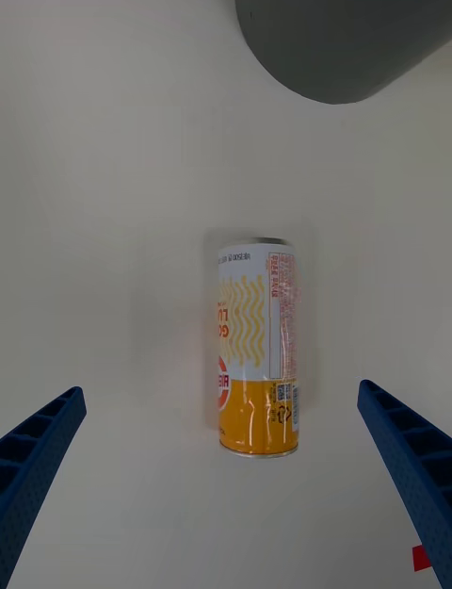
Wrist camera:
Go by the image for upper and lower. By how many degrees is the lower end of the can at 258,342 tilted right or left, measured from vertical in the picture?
0 deg.
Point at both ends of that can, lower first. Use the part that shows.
258,455 and 258,238
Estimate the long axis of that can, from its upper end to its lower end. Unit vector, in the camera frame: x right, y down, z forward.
[-0.01, 1.00, -0.05]
